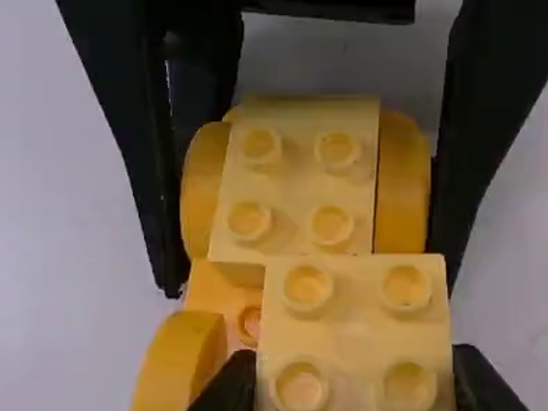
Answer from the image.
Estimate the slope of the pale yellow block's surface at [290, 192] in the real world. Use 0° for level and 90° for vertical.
2 degrees

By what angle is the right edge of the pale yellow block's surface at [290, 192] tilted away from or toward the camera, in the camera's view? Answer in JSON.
{"direction": "toward", "degrees": 8}

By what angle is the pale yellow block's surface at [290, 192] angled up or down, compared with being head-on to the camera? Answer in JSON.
{"direction": "up", "degrees": 22}

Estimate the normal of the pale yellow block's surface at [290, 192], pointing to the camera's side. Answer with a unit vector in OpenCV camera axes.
(-0.15, -0.35, -0.92)

